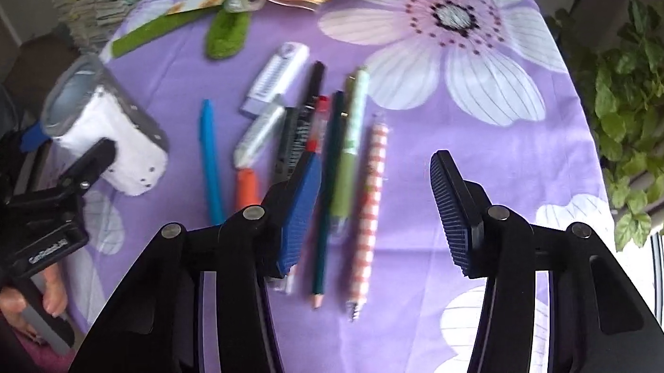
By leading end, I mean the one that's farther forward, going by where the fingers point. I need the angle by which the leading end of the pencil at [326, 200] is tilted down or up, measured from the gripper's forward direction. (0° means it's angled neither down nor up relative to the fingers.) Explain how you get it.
Ends: upper [340, 91]; lower [315, 308]
Axis, lower to upper (right, down, forward): [0.11, -0.95, 0.31]
Fingers: [0.13, -0.58, 0.81]
Result: up by 36 degrees
